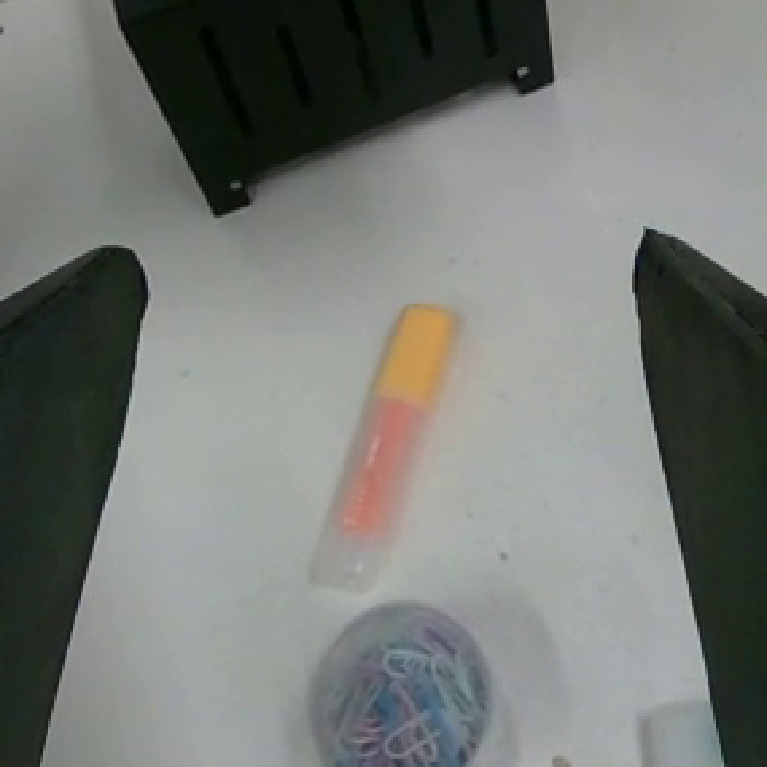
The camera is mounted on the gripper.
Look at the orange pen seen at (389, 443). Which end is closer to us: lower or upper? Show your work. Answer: Ends: upper (435, 306); lower (339, 590)
Axis, lower to upper (right, down, forward): x=0.32, y=-0.89, z=0.33
Result: lower
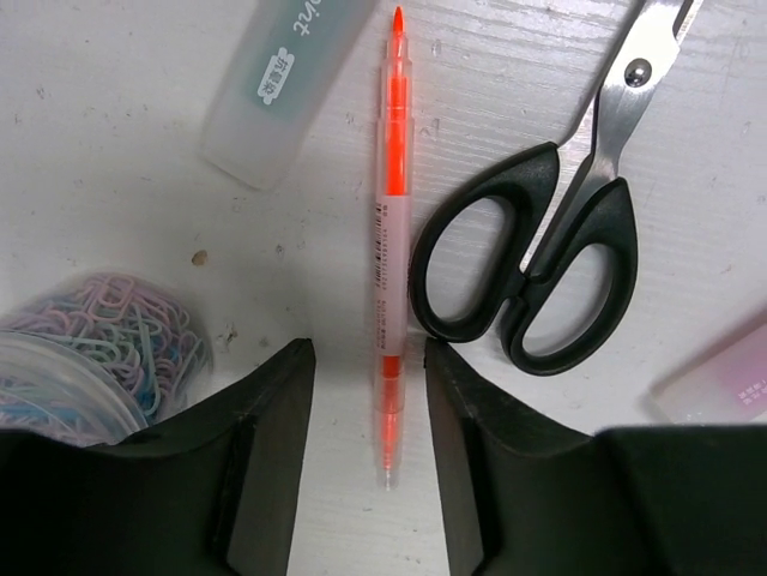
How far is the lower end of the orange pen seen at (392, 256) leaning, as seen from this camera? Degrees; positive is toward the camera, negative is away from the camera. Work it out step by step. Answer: Ends: lower (387, 487); upper (398, 7)
Axis, upper to lower (right, down, forward): x=-0.02, y=0.94, z=0.35
Result: -21
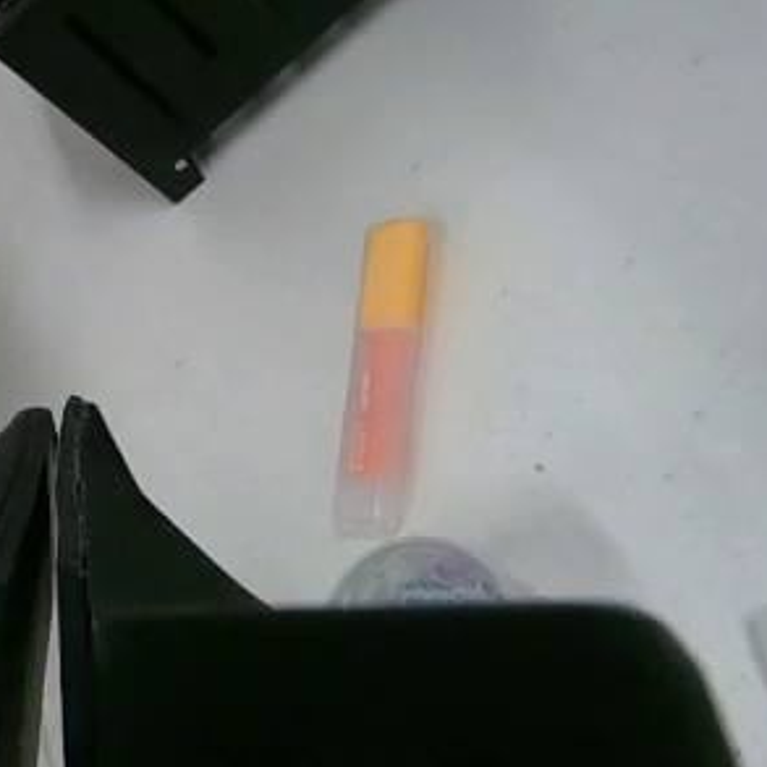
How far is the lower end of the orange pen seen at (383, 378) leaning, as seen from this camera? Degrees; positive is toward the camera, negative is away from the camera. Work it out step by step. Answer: Ends: lower (364, 538); upper (402, 219)
Axis, upper to lower (right, down, forward): x=-0.12, y=0.96, z=-0.26
Result: 16
